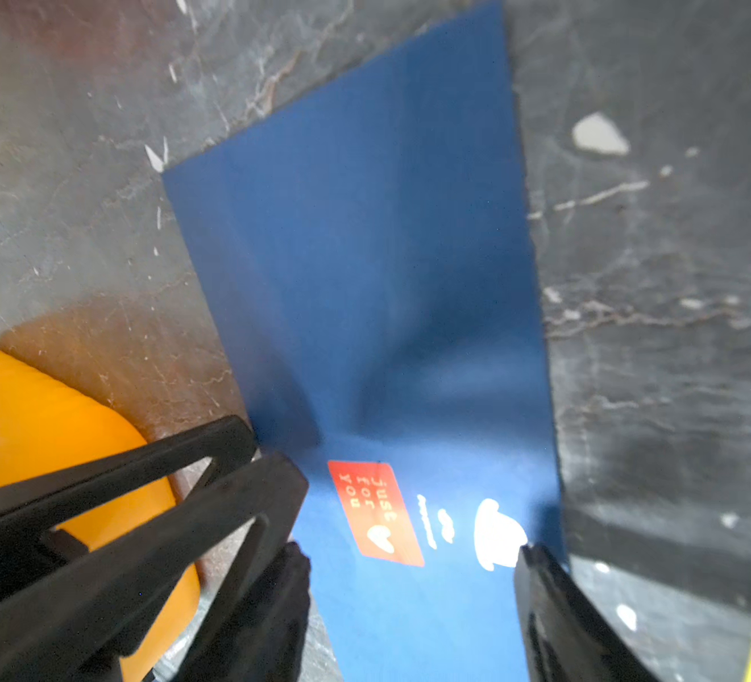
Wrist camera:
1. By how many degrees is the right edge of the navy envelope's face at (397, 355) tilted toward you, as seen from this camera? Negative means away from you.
33
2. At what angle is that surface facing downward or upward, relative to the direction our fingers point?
Upward by 3°.
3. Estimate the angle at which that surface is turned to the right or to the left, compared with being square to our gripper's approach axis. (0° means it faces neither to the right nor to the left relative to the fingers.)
To the left by 26°.
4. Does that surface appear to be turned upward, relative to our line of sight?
No.
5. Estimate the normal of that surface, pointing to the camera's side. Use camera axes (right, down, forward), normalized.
x=-0.55, y=0.36, z=-0.76
